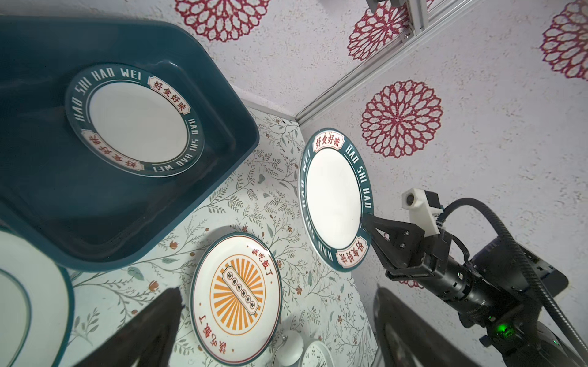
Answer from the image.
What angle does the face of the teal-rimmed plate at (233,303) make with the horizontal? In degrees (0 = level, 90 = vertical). 4°
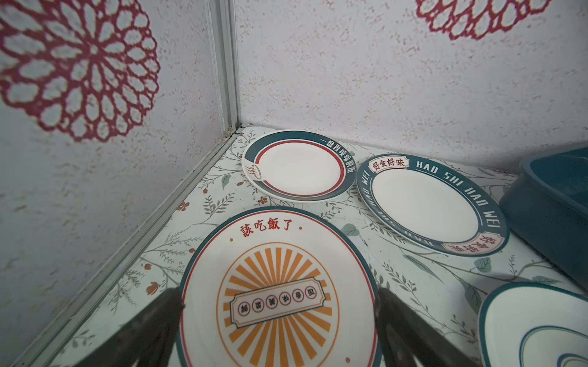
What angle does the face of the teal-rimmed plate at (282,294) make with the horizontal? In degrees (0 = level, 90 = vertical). 2°
